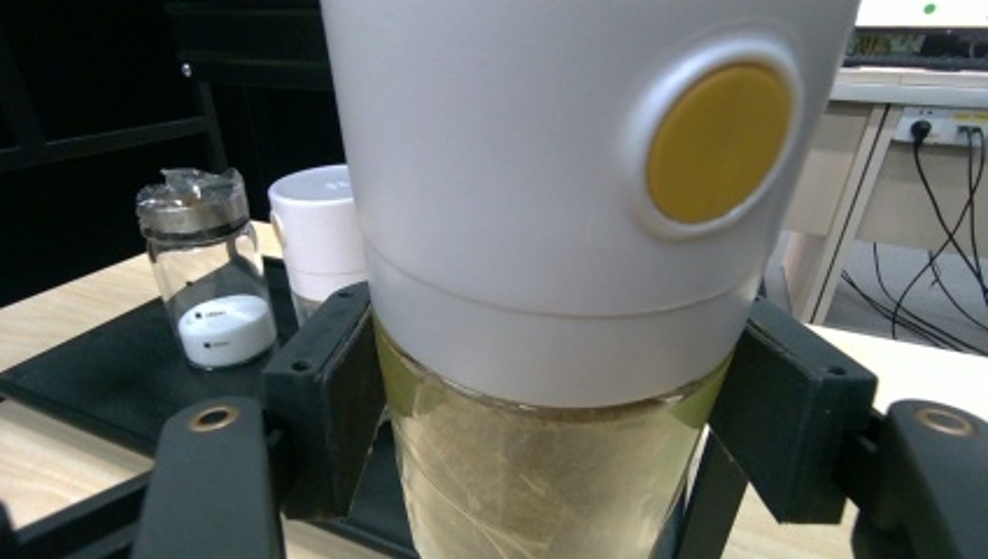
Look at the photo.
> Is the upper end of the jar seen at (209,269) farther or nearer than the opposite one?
nearer
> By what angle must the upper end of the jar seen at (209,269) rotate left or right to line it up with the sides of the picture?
turn it 15 deg right
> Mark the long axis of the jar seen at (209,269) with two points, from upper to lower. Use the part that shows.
(182,169) and (235,364)
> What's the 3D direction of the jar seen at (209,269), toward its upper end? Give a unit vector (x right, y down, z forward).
x=-0.01, y=-0.91, z=-0.42
